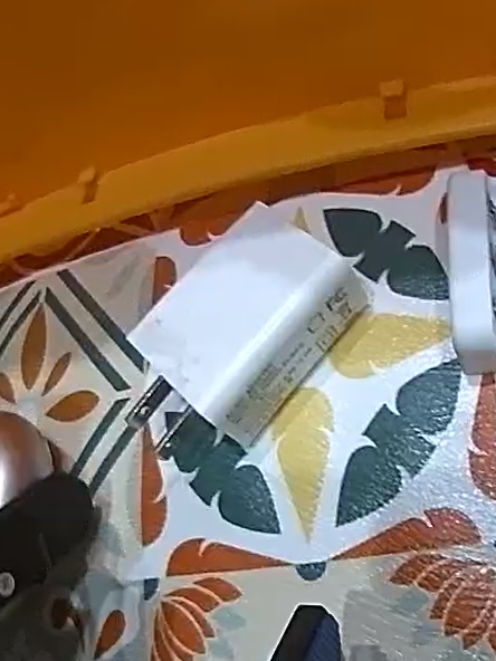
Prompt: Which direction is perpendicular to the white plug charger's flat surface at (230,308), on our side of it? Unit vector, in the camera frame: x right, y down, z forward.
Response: [-0.39, -0.42, -0.82]

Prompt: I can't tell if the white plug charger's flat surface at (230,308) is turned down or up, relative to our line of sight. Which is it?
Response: Up

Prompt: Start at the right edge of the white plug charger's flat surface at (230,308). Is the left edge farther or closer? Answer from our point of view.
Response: Farther

